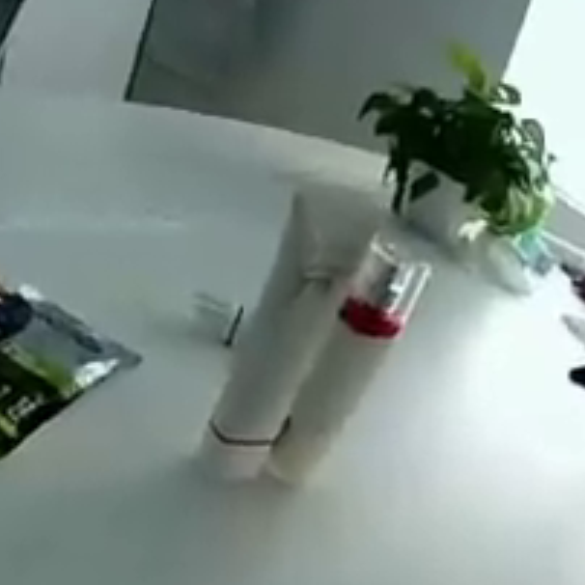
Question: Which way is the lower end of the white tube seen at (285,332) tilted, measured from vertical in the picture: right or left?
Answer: left

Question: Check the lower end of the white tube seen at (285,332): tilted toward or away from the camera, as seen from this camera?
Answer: away

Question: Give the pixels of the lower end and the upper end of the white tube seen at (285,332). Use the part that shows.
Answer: (221,475) and (343,187)

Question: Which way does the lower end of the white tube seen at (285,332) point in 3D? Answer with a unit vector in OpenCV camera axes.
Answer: [-0.36, 0.86, 0.36]

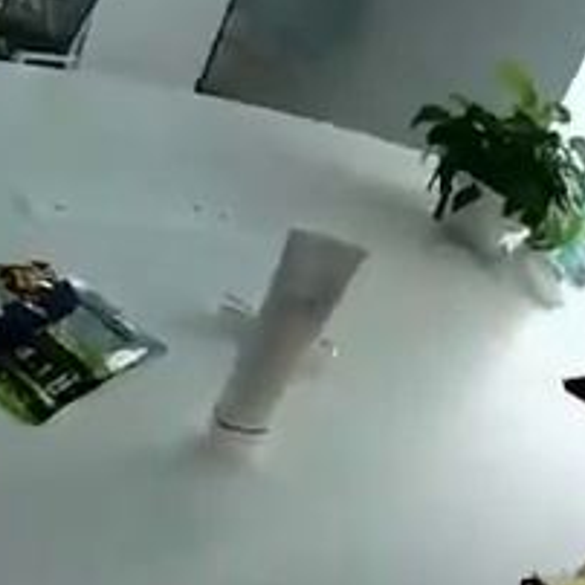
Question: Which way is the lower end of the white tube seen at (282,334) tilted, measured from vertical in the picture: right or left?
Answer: left

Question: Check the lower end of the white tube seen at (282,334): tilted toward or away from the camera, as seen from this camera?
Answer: away

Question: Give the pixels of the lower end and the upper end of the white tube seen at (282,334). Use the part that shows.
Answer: (228,434) and (335,234)

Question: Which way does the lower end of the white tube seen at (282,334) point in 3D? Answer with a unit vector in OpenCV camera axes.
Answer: [-0.42, 0.81, 0.41]

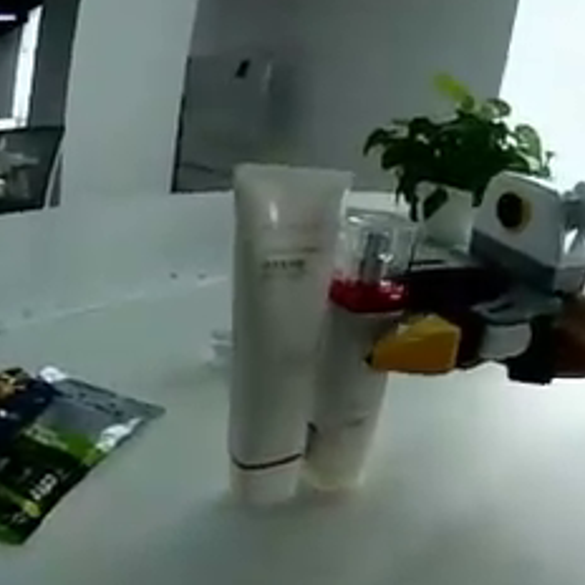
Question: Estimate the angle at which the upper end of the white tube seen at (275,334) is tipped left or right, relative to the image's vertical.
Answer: 5° right

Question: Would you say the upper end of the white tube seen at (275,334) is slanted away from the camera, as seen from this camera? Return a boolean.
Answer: false

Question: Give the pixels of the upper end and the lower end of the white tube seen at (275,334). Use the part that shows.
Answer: (293,166) and (263,502)

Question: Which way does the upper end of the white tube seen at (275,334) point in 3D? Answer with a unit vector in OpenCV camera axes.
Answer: [0.10, -0.95, -0.30]

